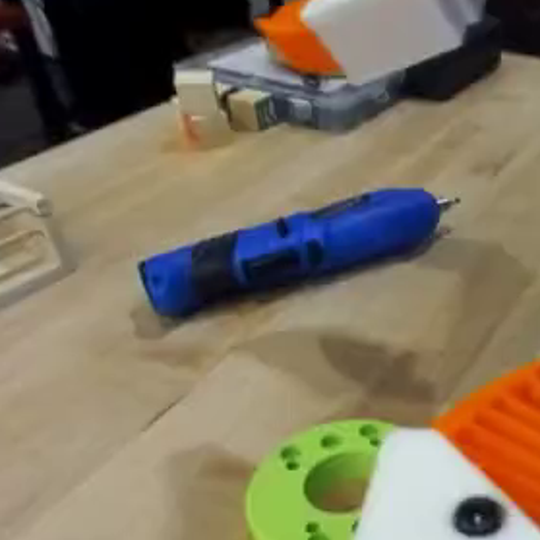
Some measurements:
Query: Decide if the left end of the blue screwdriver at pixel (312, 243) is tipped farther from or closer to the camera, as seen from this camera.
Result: closer
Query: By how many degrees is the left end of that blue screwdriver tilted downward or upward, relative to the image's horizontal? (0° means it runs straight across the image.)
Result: down by 16 degrees
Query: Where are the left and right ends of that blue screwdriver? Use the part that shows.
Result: (146, 289) and (458, 202)
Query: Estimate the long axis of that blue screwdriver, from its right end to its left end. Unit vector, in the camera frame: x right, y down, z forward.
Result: (-0.93, 0.31, -0.19)
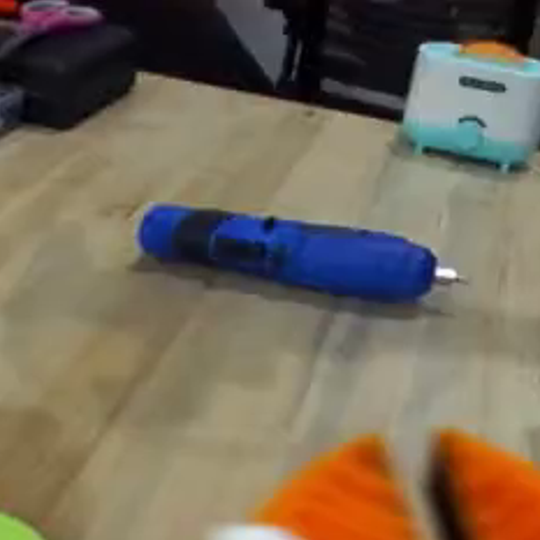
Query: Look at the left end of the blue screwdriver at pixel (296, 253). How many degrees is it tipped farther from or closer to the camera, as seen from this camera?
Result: farther by 5 degrees
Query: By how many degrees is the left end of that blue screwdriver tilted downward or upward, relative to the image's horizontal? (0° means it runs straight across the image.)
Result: up by 11 degrees
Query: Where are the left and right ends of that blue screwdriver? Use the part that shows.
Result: (140, 224) and (456, 283)
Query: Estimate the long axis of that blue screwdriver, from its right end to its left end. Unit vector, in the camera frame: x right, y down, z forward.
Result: (-0.97, -0.19, 0.12)
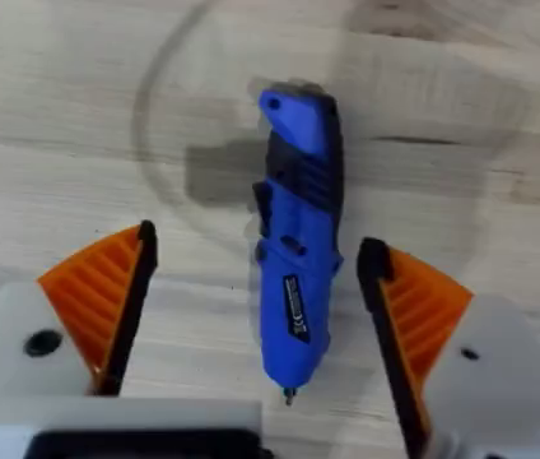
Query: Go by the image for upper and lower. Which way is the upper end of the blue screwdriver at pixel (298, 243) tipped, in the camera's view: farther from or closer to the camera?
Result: closer
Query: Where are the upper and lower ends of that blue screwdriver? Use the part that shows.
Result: (307, 87) and (288, 404)
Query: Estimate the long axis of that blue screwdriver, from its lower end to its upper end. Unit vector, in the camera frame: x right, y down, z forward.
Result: (0.03, -0.94, -0.34)
